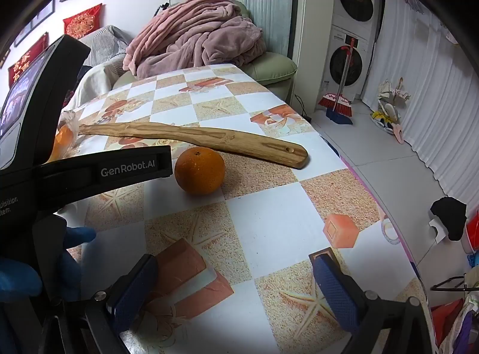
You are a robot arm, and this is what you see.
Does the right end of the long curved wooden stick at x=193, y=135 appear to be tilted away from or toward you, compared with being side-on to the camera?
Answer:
toward
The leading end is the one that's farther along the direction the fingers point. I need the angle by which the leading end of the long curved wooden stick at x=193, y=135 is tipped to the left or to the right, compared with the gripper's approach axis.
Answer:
75 degrees left
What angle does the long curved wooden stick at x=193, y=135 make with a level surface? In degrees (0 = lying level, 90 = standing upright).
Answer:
0 degrees
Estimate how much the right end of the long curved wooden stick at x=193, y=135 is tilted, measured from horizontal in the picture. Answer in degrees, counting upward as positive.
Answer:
-8
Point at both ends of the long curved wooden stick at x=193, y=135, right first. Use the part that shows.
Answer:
x=307, y=159 and x=79, y=129
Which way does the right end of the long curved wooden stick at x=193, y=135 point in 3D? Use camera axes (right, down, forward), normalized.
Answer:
x=0.95, y=0.23, z=-0.20
